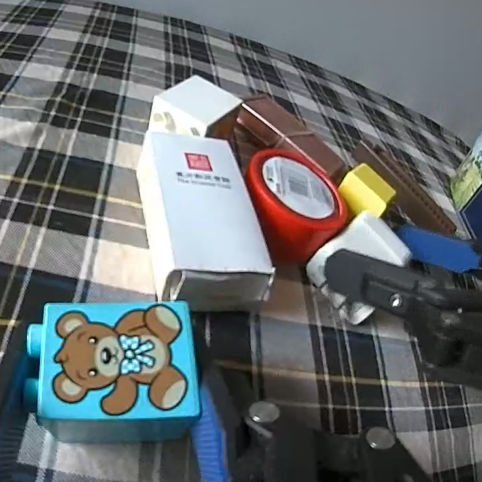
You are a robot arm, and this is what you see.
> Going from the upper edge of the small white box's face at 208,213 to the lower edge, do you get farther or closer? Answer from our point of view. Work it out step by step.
Normal (right, down, forward): [0.40, -0.63, -0.67]
Result: closer
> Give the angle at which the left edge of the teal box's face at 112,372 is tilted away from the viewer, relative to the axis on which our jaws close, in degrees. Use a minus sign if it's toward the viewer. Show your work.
Normal (right, down, forward): [0.29, -0.47, -0.84]
Line between the fingertips: [0.94, 0.00, 0.34]
Result: 1
